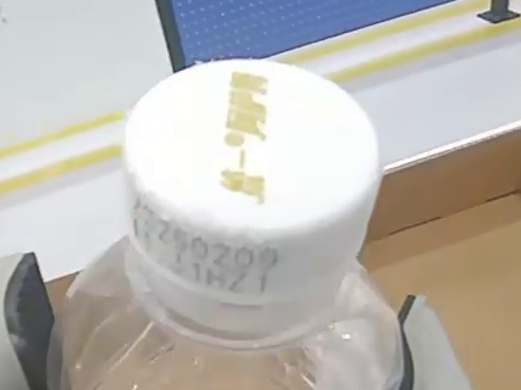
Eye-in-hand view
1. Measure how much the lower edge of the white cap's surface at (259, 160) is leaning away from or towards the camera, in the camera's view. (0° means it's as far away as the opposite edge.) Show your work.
Normal (right, down, forward): x=0.09, y=-0.68, z=-0.73
Result: towards by 46°
